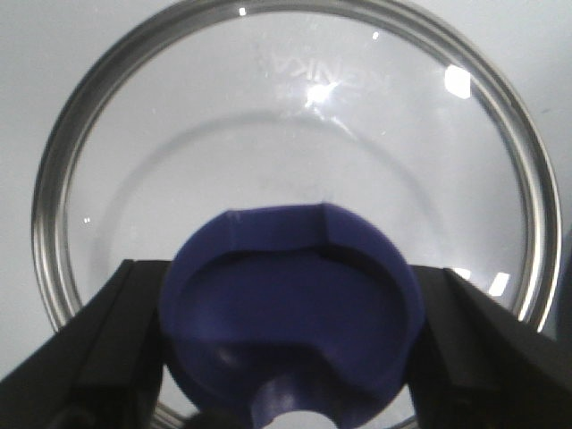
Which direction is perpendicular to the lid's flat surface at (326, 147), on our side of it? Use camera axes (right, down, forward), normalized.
[0.01, 0.19, -0.98]

